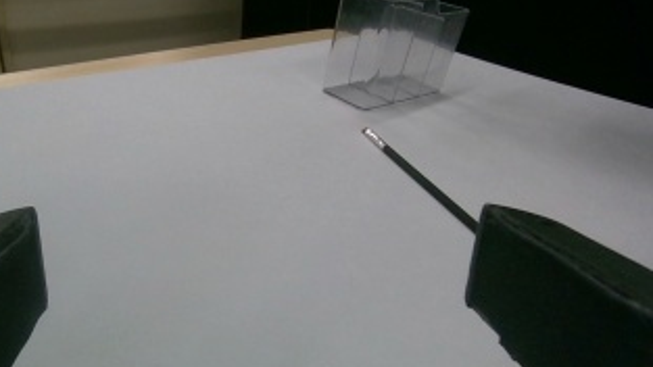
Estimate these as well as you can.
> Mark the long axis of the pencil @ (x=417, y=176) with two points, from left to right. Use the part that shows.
(x=363, y=128) and (x=476, y=228)
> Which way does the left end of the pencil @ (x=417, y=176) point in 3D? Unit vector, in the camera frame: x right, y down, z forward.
(-0.44, -0.55, 0.71)
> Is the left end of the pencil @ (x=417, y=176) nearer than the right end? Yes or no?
No
